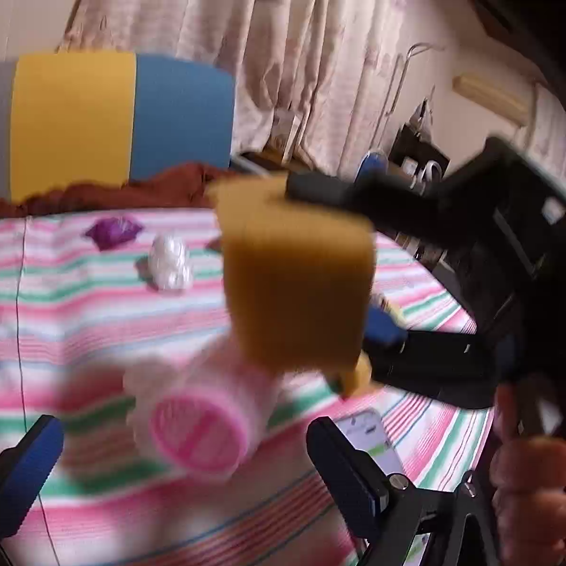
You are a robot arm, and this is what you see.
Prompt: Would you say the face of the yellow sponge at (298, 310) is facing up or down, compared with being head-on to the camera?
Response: Down.

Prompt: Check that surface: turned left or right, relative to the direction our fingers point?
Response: Left.

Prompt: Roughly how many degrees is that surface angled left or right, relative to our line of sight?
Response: 8° right.

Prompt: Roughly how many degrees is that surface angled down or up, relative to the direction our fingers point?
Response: 26° down.

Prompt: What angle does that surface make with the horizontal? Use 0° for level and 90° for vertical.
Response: 88°.

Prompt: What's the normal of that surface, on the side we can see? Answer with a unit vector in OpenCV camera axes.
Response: x=0.08, y=0.50, z=-0.86

